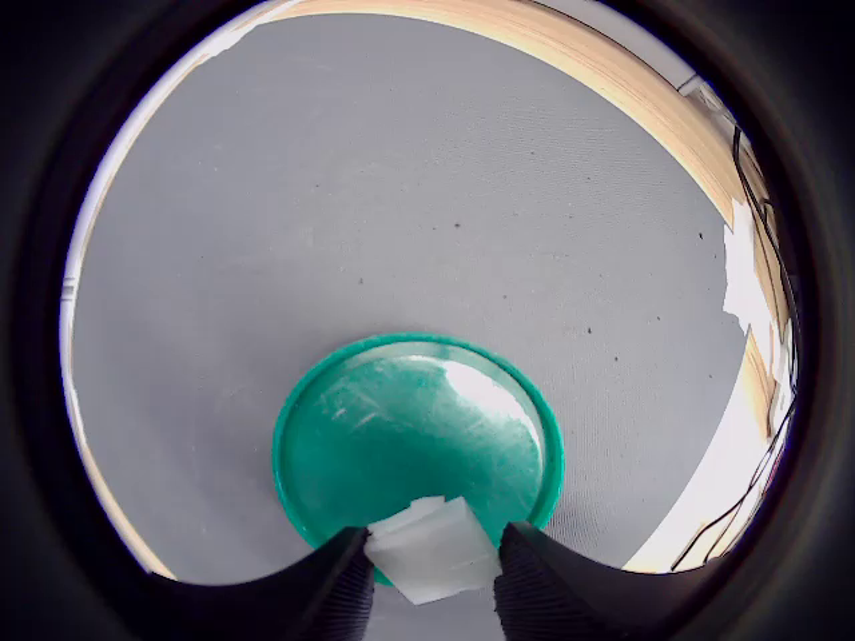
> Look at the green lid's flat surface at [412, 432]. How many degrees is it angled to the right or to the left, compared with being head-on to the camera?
3 deg to the left
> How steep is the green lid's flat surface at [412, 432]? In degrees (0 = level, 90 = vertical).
1 deg
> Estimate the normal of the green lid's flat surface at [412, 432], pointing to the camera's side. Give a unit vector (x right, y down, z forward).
[-0.01, -0.02, -1.00]
